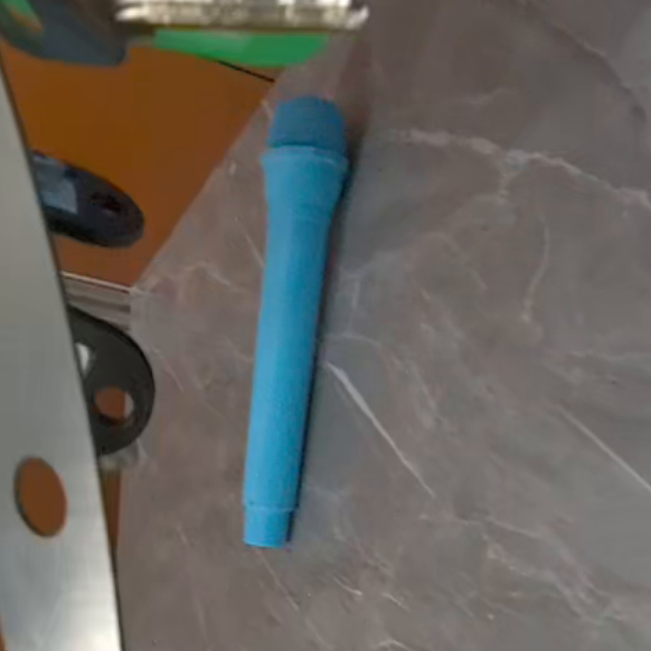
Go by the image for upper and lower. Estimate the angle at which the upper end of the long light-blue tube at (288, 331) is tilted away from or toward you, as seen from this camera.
Away by 6 deg.
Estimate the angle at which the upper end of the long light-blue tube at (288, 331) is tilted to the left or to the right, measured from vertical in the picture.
Right by 6 deg.
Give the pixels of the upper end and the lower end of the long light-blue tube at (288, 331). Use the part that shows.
(315, 96) and (264, 547)
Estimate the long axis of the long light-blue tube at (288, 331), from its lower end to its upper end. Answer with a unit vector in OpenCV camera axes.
[0.11, -0.99, 0.10]
